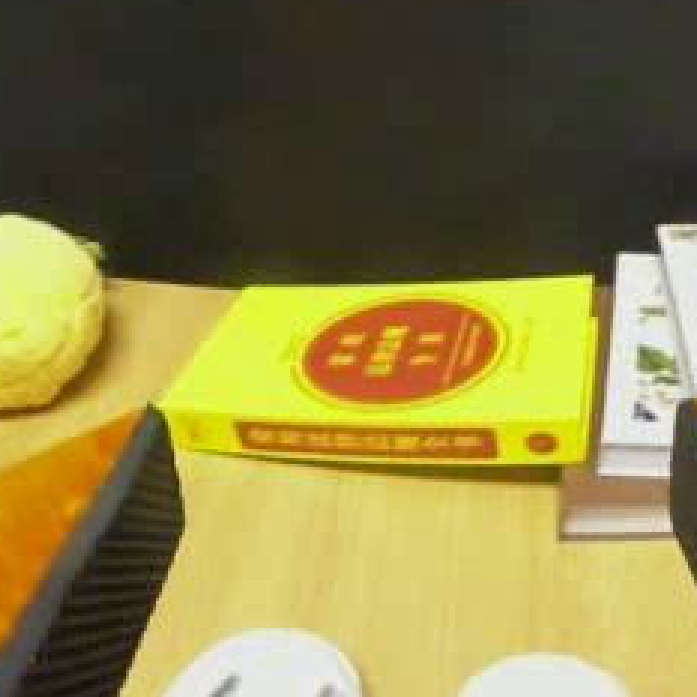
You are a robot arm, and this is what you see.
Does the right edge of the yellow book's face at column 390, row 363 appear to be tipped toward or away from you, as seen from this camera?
toward
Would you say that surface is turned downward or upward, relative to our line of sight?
up
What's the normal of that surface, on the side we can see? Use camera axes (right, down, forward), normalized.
[-0.22, -0.77, -0.60]
